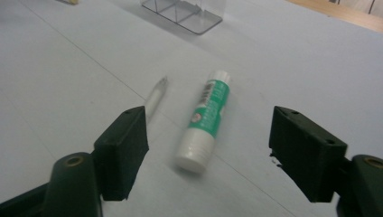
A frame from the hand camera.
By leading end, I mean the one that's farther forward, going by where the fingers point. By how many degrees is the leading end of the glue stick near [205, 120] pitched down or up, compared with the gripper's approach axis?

up by 37°

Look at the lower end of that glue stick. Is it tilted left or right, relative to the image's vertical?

left

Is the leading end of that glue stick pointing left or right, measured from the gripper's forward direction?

right

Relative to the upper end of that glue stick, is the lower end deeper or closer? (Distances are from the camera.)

closer

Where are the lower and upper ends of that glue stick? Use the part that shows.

[187, 169] and [222, 71]

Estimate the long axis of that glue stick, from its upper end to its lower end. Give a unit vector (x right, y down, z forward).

[-0.33, 0.78, -0.54]

